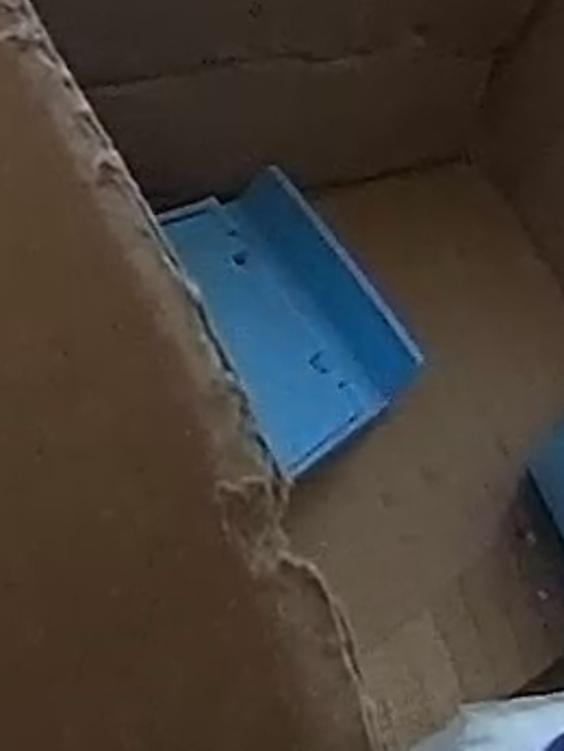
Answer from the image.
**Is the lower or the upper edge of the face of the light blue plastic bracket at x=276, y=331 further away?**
upper

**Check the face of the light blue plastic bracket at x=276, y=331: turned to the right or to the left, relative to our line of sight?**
right

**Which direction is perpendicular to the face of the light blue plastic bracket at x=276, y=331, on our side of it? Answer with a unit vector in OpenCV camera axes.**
[0.66, -0.57, -0.48]

